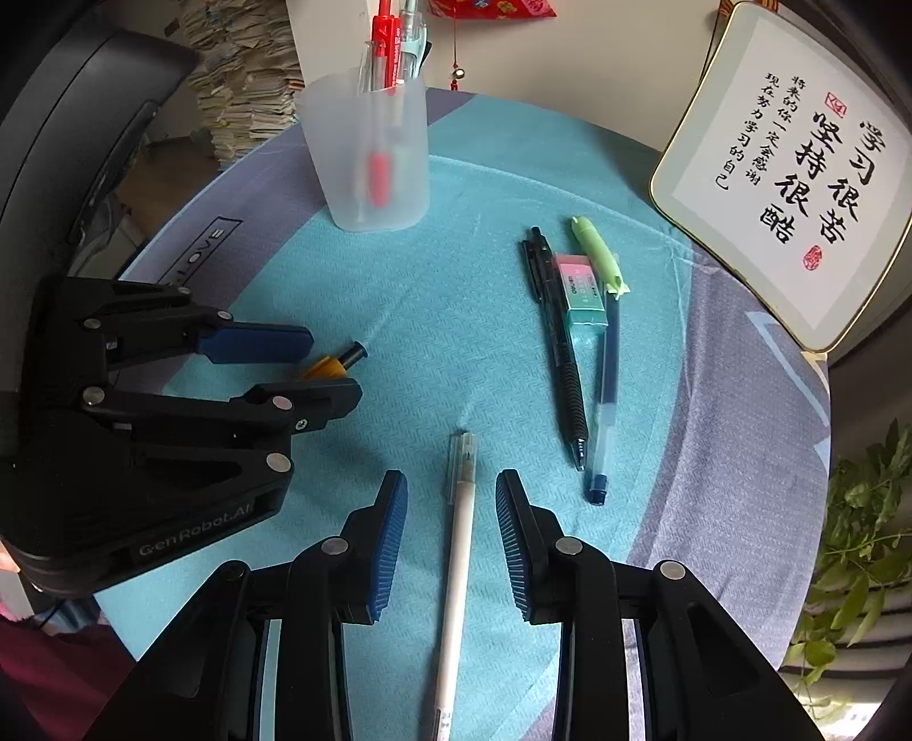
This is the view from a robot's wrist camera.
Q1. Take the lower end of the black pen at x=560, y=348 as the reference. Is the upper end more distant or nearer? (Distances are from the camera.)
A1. more distant

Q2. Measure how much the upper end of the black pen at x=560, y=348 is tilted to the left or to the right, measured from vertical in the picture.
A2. 11° to the left

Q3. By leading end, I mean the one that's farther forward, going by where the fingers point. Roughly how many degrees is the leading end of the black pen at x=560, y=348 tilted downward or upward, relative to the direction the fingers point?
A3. 52° upward

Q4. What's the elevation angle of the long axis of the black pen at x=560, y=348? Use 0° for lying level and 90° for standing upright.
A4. 0°

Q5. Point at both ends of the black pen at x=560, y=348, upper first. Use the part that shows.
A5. x=532, y=227 and x=579, y=471

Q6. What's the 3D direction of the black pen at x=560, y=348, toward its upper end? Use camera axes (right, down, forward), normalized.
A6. (-0.04, -0.90, 0.44)

